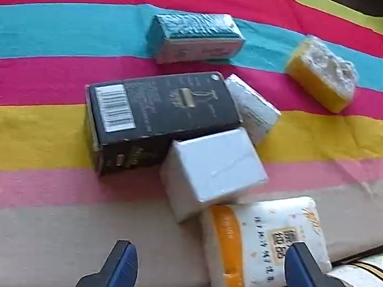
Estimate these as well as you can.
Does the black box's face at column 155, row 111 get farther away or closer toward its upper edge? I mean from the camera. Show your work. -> Normal (right, down, forward): (0.31, -0.45, -0.84)
Result: farther away
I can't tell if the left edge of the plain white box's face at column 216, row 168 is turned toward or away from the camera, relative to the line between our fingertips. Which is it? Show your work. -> Normal (right, down, forward): (0.30, -0.45, -0.84)
Line between the fingertips: (1.00, 0.01, -0.04)
Result: toward
